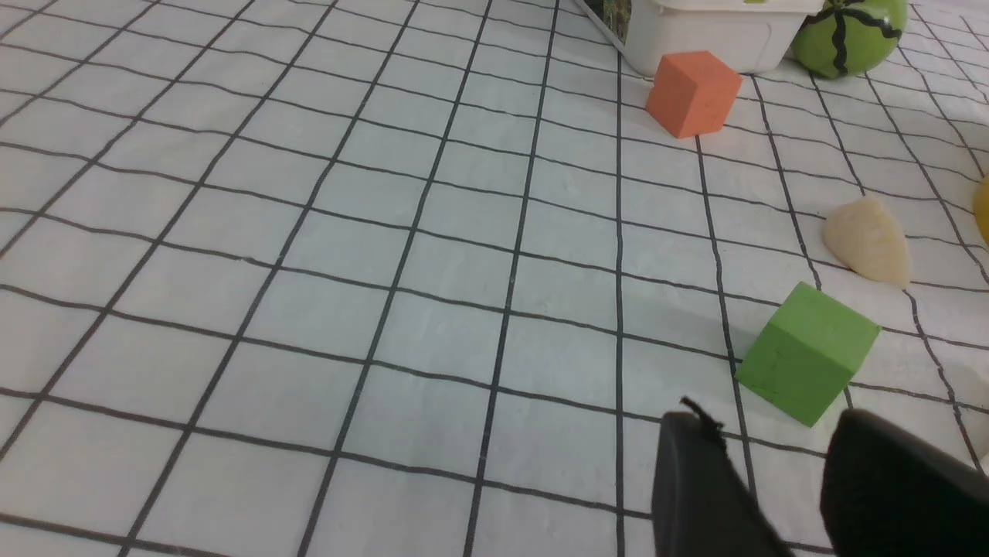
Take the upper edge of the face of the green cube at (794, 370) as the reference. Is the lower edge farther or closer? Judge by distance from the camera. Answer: Farther.
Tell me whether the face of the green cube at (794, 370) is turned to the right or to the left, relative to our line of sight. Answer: Left.
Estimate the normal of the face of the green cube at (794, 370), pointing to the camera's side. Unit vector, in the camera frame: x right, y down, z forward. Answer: [-0.63, 0.46, -0.63]
